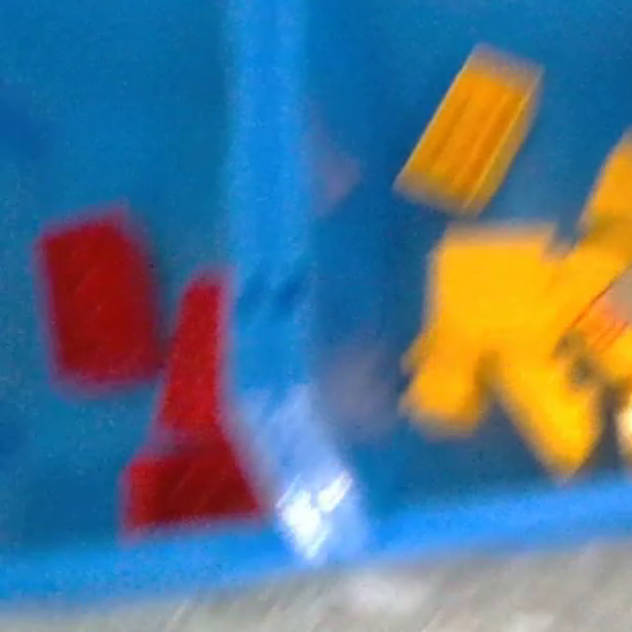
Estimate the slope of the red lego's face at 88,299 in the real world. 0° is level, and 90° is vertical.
5°
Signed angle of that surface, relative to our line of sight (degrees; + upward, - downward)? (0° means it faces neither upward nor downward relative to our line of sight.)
22
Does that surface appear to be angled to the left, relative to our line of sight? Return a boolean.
True
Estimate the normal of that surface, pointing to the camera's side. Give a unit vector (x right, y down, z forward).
[-0.25, -0.34, -0.91]
